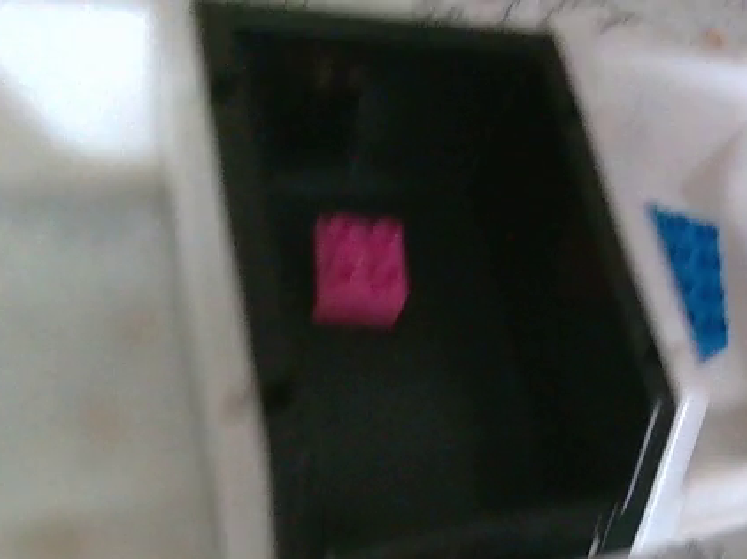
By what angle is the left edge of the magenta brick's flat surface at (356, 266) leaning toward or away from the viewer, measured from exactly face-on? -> 13° toward the viewer
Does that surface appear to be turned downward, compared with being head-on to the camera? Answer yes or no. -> no
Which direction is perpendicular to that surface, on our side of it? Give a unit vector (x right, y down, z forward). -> x=0.23, y=-0.39, z=-0.89
